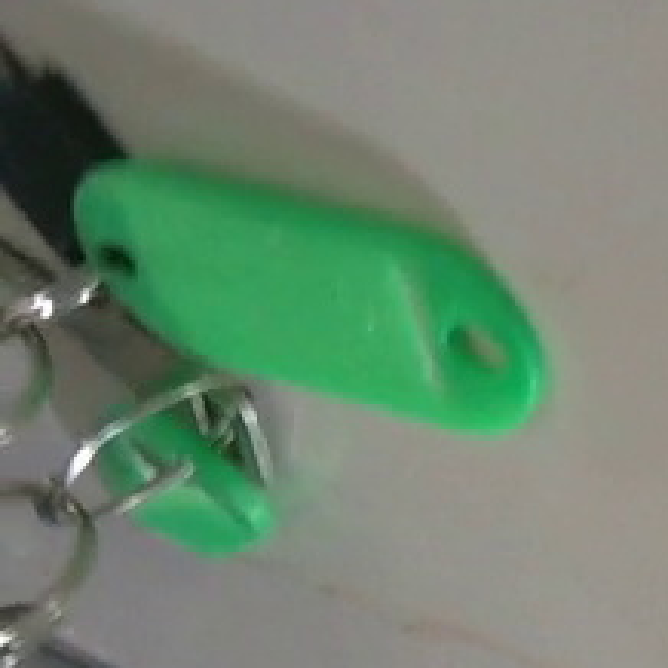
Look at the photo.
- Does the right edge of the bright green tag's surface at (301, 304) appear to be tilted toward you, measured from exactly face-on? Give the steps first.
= Normal (right, down, forward): (-0.62, 0.55, -0.55)
Result: yes
